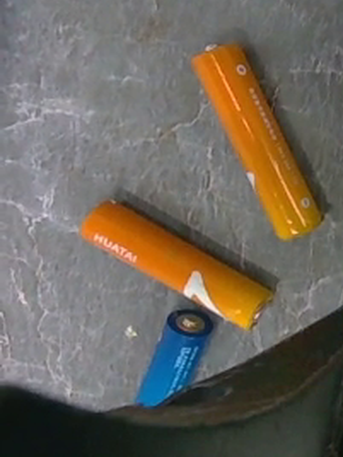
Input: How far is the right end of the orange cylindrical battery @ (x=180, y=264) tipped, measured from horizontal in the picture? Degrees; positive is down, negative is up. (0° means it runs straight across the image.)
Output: 31
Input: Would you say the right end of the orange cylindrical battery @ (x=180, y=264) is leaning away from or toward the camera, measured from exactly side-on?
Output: toward
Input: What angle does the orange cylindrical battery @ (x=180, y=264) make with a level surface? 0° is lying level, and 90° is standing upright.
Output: 1°
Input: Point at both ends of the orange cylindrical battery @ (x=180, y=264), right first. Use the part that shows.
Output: (x=261, y=312) and (x=91, y=212)
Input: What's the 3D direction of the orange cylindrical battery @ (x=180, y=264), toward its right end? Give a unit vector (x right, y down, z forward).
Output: (0.79, 0.54, -0.29)
